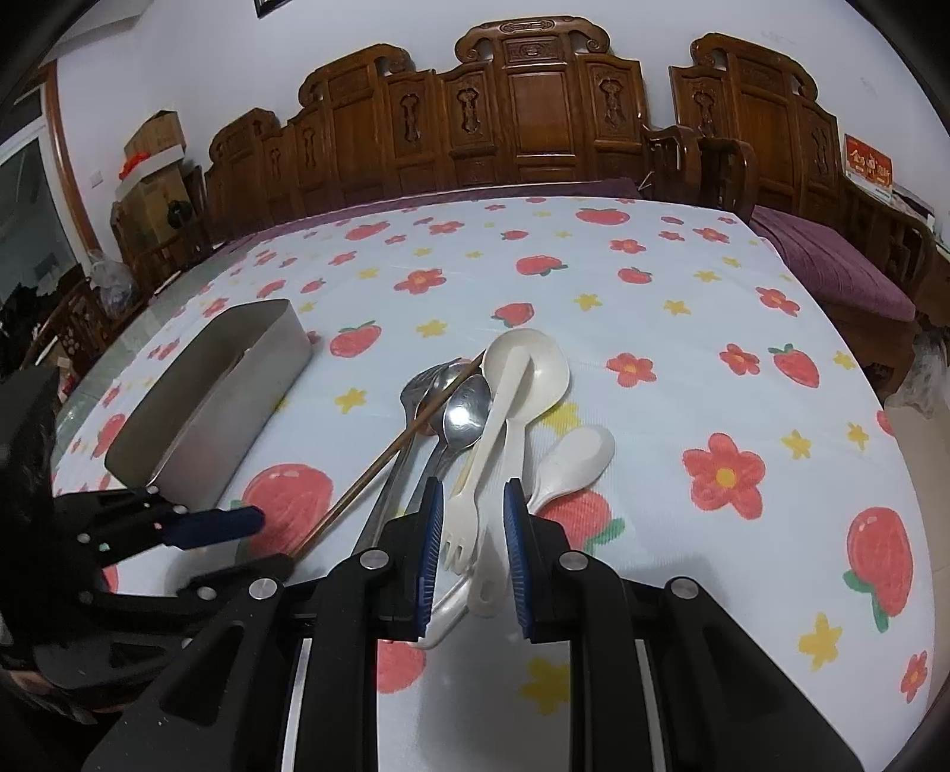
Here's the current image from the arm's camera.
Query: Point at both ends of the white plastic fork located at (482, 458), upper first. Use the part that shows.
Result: (521, 346) and (442, 569)
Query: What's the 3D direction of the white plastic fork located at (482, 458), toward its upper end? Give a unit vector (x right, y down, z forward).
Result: (0.32, -0.80, 0.51)
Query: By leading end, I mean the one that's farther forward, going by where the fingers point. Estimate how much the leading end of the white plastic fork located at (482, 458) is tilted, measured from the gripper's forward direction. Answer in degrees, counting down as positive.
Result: -45
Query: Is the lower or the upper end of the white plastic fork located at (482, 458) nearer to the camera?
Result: The lower end.
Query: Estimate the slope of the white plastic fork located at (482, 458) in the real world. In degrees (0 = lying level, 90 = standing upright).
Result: 10 degrees.
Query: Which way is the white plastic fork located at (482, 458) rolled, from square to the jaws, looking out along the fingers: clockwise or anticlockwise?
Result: Clockwise.
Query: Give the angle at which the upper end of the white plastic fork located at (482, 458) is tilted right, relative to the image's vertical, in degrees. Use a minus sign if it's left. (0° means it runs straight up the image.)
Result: 20
